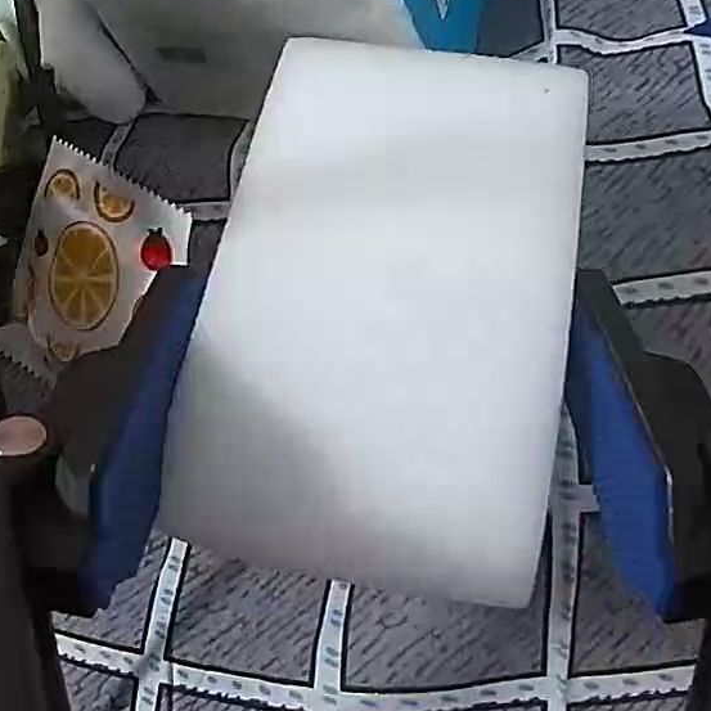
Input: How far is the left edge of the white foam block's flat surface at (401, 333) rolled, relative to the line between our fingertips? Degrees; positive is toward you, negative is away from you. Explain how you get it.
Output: Normal (right, down, forward): (-0.09, -0.27, -0.96)
Line between the fingertips: (1.00, 0.01, -0.03)
Result: -4
